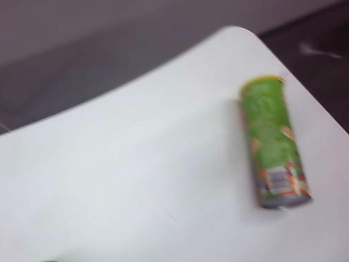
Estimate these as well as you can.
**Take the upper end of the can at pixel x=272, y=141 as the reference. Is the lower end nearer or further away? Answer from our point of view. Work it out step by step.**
Ends: lower x=286, y=206; upper x=259, y=76
Axis, upper to lower (right, down, forward): x=0.07, y=0.87, z=-0.48
Result: Nearer

